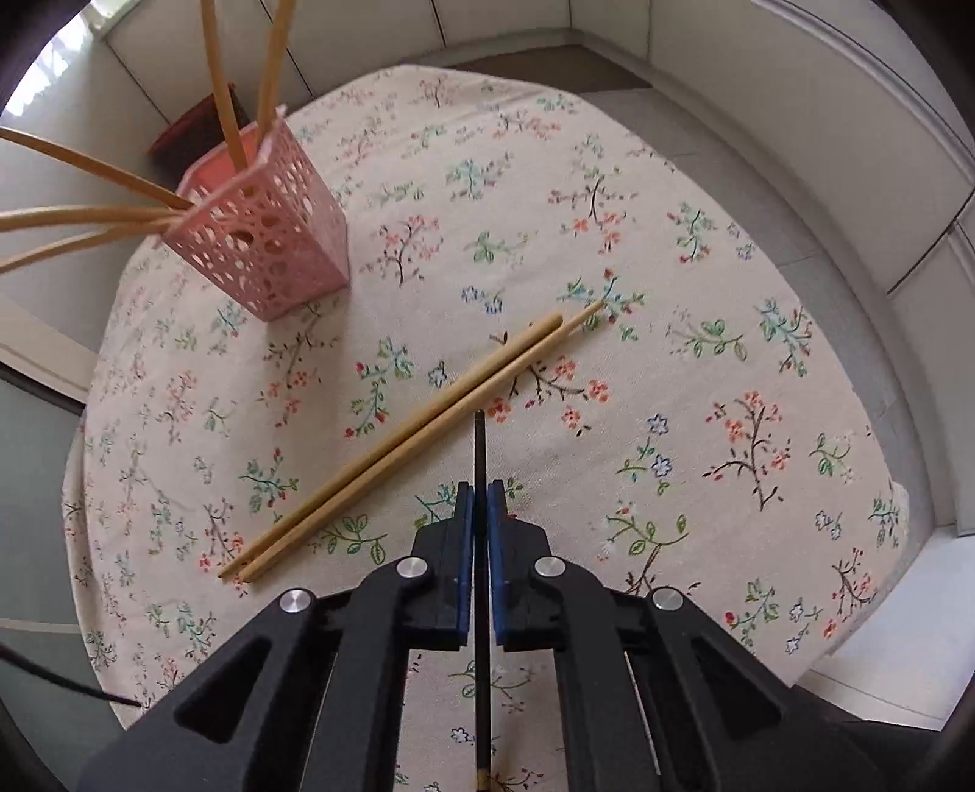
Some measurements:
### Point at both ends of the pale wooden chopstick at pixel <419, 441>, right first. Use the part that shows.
<602, 301> and <240, 580>

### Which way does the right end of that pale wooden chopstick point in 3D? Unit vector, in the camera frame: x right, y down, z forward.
x=0.79, y=-0.61, z=0.10

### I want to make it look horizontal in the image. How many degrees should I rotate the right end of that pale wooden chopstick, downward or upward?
Turn it 38° down

